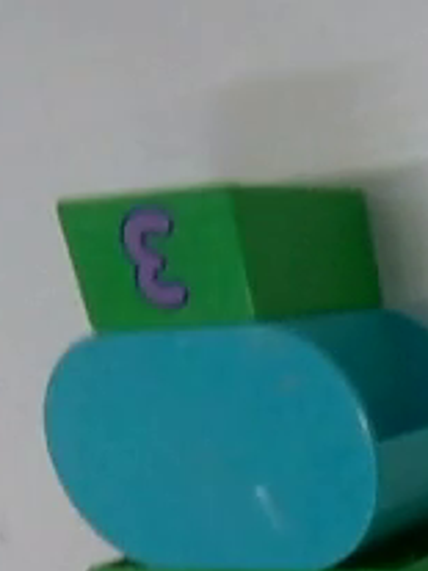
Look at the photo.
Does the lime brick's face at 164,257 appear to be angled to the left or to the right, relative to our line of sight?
to the left
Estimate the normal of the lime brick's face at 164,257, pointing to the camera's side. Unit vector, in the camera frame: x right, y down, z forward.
(-0.67, 0.09, -0.74)
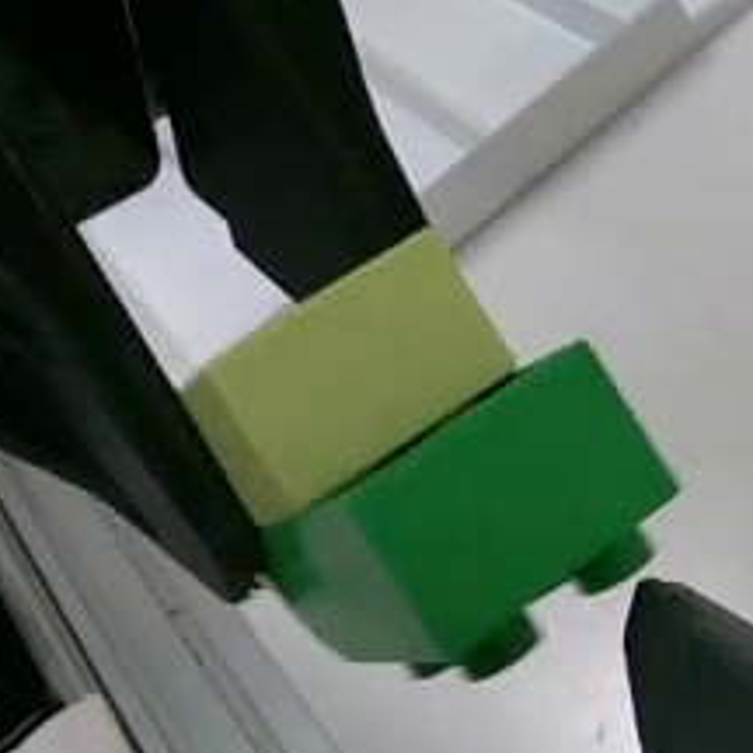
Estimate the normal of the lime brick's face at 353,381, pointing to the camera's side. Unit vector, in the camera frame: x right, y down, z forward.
(0.27, -0.17, -0.95)
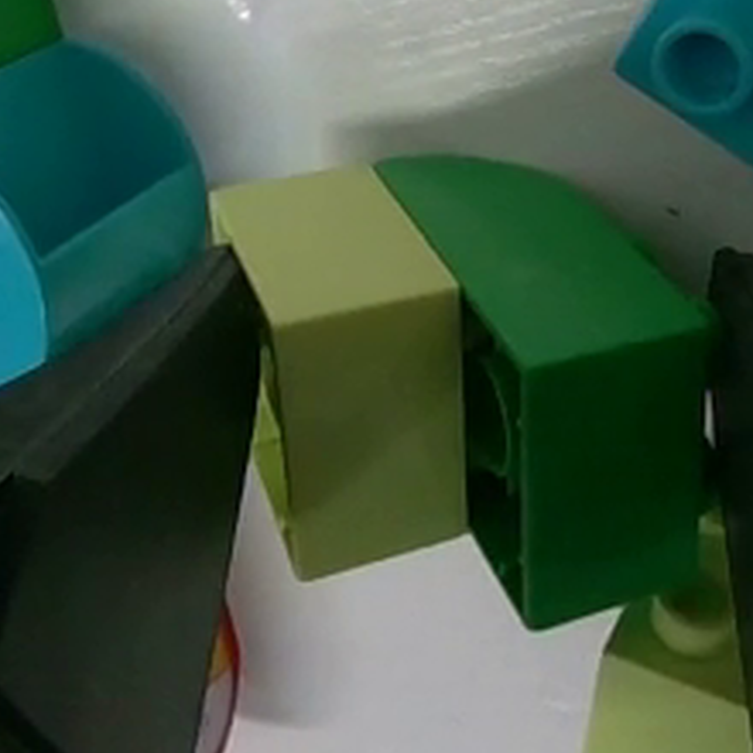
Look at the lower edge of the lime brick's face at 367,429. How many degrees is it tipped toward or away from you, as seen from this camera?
33 deg away from me
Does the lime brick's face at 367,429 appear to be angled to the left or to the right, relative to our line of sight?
to the right
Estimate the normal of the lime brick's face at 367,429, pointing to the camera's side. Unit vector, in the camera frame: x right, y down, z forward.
(0.25, 0.50, -0.83)
